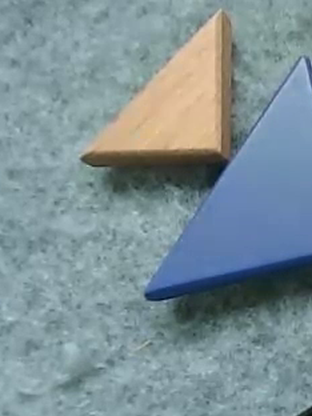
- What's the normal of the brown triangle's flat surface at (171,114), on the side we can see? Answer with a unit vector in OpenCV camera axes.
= (-0.42, -0.27, -0.87)
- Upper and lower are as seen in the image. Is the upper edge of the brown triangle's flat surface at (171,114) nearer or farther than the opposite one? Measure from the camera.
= Farther
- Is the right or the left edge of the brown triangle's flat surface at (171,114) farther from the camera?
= Left
